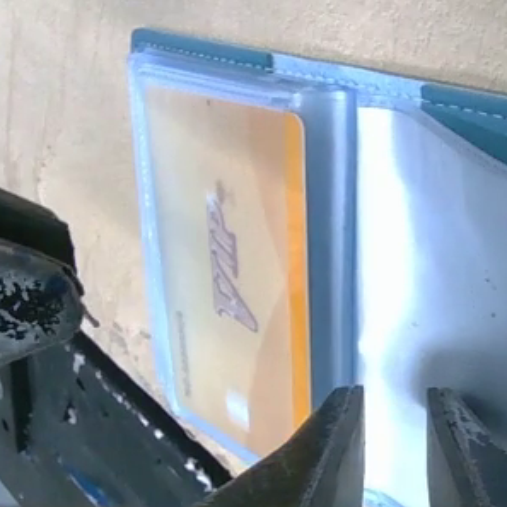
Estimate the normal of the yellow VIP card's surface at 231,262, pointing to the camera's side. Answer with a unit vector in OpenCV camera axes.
(-0.82, 0.26, -0.51)

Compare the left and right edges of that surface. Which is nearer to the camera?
right

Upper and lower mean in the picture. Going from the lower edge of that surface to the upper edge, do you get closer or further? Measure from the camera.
closer

